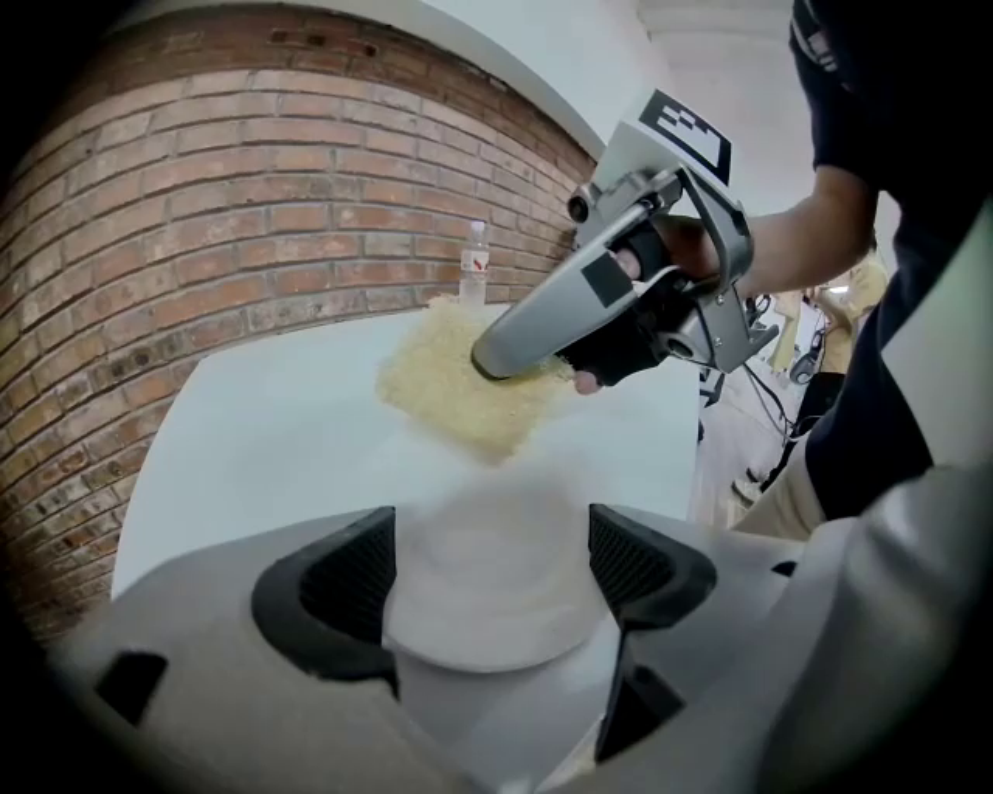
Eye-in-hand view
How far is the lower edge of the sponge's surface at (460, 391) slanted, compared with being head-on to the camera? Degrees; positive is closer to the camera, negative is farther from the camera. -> 8
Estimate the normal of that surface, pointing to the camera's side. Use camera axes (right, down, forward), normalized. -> x=0.17, y=-0.11, z=-0.98
